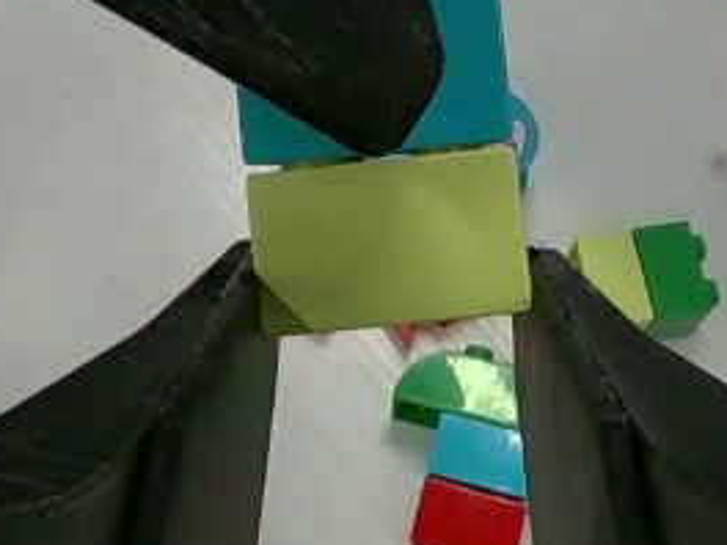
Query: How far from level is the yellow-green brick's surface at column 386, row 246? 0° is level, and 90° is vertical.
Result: 28 degrees
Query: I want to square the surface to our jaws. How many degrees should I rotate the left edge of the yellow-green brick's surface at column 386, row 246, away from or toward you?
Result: Turn it toward me by 3 degrees
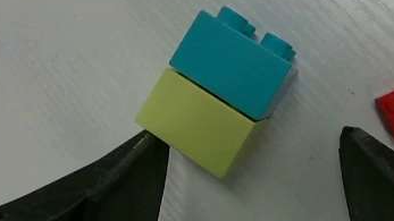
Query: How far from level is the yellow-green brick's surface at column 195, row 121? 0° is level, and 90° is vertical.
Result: 1 degree
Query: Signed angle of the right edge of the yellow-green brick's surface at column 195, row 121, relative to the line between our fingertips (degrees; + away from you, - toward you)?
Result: -9
